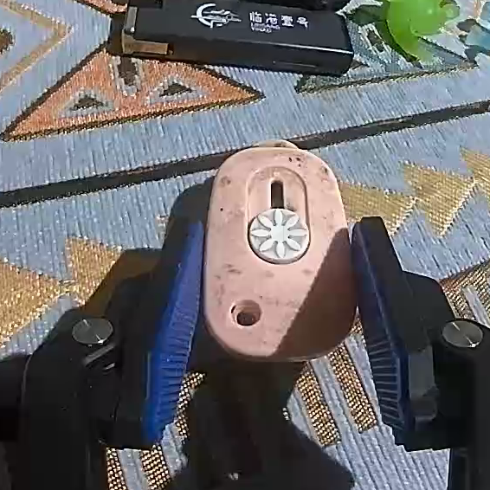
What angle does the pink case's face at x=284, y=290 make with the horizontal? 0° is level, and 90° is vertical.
13°
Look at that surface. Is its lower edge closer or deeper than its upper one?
Closer
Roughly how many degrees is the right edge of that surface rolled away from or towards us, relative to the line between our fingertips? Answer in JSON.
{"direction": "away", "degrees": 1}
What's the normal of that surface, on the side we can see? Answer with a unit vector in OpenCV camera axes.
x=-0.01, y=-0.29, z=-0.96
